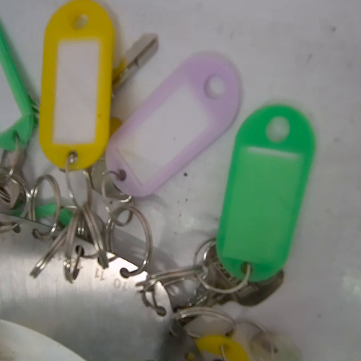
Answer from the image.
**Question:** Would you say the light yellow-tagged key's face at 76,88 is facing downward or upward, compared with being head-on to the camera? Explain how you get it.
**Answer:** Normal (right, down, forward): (-0.19, -0.13, -0.97)
Result: up

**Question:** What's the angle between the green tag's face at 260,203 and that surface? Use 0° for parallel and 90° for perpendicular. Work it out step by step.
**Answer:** Normal (right, down, forward): (-0.29, 0.04, -0.95)
Other normal: (-0.19, -0.13, -0.97)
Result: 11°

